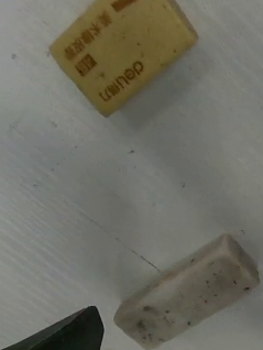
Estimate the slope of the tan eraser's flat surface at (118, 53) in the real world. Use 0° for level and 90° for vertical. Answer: 1 degree
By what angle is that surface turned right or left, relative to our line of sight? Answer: left by 15 degrees
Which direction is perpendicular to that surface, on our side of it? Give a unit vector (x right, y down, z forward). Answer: x=-0.23, y=0.37, z=-0.90
